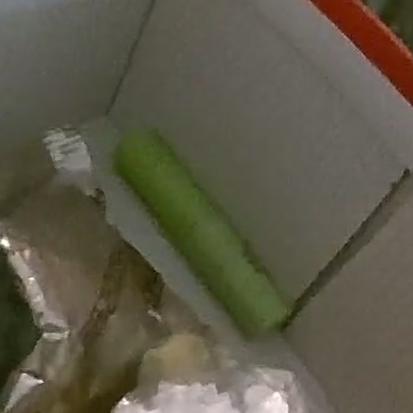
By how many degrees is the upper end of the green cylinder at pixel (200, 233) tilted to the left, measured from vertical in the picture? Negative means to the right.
36
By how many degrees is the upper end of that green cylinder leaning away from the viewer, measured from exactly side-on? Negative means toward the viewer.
16
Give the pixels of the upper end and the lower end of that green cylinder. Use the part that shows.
(123, 132) and (271, 337)
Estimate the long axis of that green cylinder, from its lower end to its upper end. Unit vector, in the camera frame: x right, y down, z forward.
x=-0.58, y=-0.77, z=0.29
